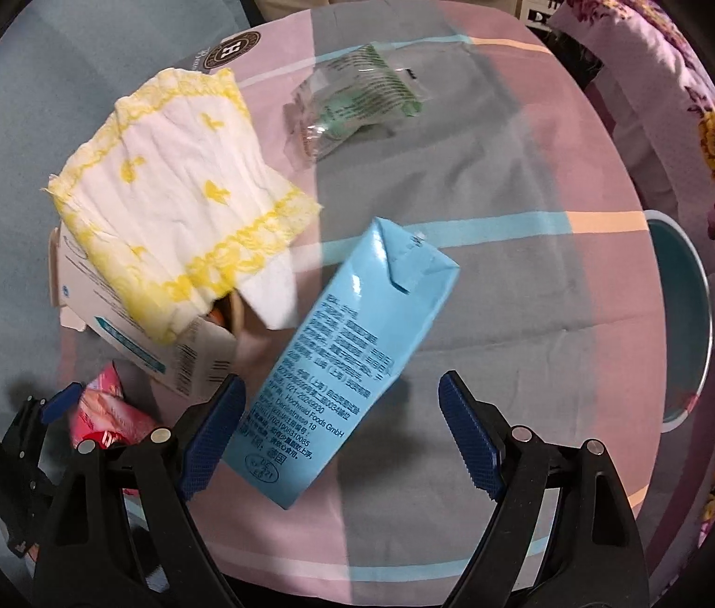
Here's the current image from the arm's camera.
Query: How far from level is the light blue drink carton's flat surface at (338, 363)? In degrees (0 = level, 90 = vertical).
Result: 7 degrees
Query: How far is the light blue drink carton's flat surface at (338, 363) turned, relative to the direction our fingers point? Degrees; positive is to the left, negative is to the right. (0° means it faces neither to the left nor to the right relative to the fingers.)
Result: 6
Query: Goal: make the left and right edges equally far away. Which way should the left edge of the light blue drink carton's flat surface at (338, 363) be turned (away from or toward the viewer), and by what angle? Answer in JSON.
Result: {"turn": "toward", "degrees": 6}
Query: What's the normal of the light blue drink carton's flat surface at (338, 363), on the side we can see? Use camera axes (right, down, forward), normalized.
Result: x=-0.04, y=-0.17, z=-0.98
